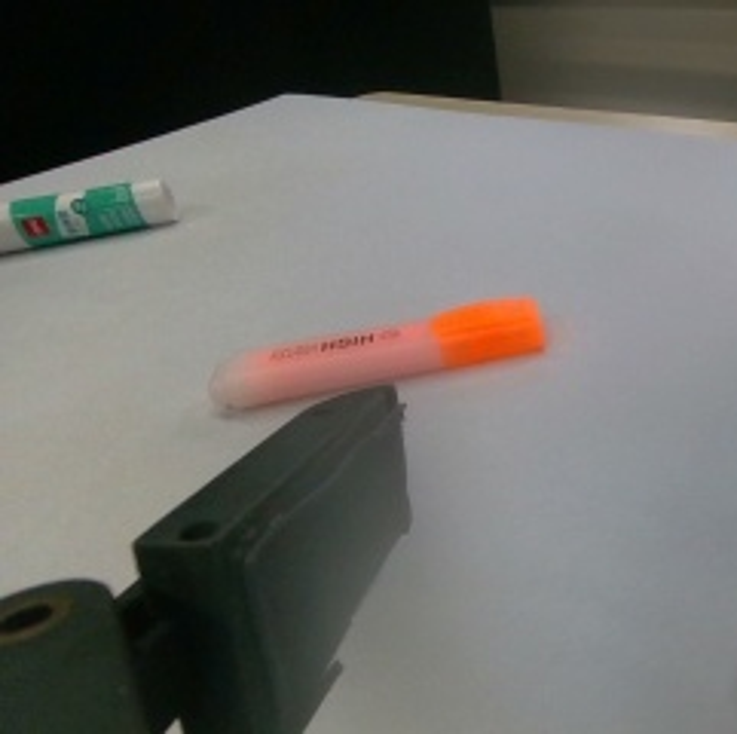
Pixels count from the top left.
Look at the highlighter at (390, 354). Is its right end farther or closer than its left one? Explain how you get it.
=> Ends: right (544, 322); left (211, 392)
Axis, left to right (right, down, forward): (0.96, -0.22, -0.17)
Result: closer
